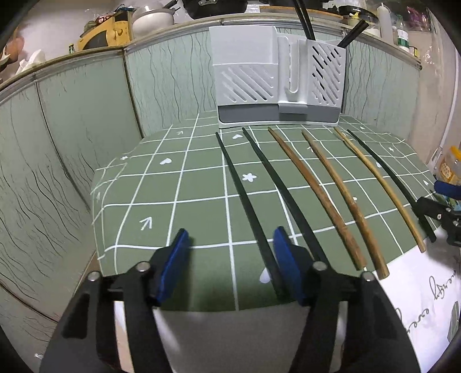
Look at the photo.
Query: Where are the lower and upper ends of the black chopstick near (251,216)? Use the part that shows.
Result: (285,300) and (216,132)
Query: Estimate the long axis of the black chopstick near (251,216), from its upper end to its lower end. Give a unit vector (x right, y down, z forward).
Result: [0.22, 0.62, -0.75]
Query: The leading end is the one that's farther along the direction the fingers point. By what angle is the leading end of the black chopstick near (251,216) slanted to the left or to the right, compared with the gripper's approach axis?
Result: Left by 14 deg.
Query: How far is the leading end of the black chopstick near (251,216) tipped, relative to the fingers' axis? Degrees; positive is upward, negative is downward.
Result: 25
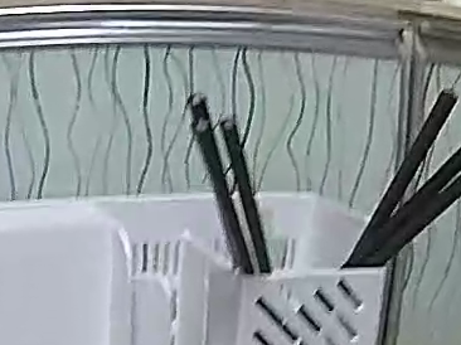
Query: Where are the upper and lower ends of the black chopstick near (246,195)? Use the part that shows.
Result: (225,117) and (265,274)
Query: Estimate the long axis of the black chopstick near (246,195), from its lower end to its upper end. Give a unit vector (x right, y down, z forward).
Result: [-0.20, -0.76, -0.62]
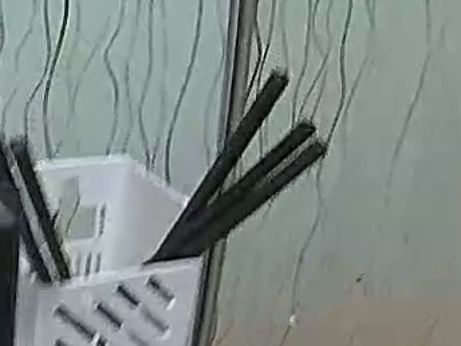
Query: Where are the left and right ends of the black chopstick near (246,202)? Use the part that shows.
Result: (167,263) and (324,141)
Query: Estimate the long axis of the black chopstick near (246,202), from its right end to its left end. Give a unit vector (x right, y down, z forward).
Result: [-0.73, 0.59, 0.35]
